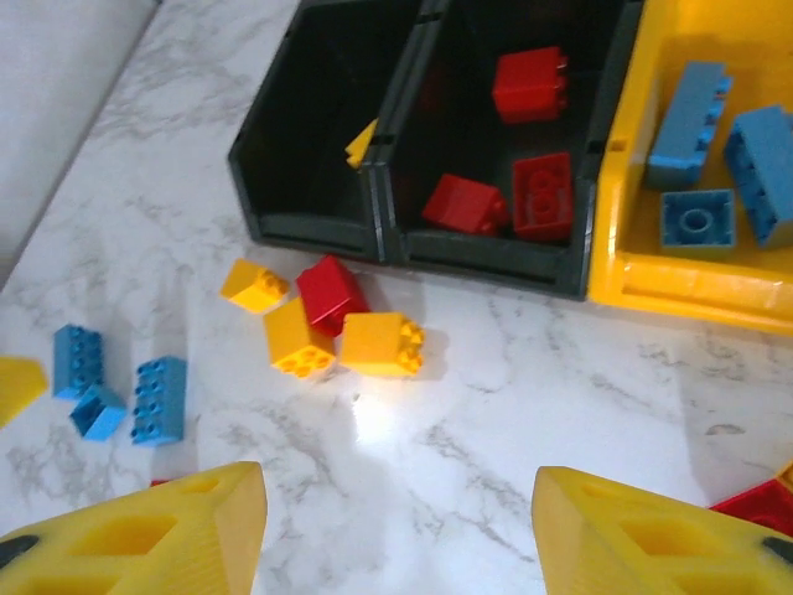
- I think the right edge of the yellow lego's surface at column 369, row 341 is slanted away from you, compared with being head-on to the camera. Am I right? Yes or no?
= no
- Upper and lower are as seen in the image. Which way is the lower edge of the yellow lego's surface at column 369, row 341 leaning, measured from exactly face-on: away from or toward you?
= toward
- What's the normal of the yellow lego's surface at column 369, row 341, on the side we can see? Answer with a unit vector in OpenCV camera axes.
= (-0.39, -0.36, -0.85)
